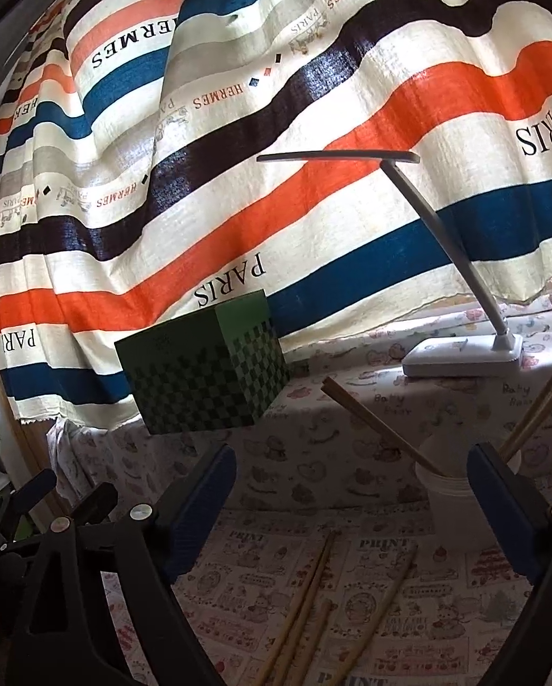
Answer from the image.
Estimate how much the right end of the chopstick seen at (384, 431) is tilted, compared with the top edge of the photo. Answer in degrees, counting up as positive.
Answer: -38
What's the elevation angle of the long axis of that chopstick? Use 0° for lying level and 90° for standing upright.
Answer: 54°
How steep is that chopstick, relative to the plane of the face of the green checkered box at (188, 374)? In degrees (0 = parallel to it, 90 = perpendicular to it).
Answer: 1°
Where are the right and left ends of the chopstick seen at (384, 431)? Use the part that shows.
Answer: (447, 479) and (323, 381)
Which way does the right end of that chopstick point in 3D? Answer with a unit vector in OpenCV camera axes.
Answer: x=0.76, y=0.64, z=-0.07
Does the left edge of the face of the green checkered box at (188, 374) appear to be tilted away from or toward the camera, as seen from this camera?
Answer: Away from the camera
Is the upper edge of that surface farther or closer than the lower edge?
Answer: Closer
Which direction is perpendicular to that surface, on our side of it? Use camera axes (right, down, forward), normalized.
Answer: x=-0.34, y=0.28, z=-0.90
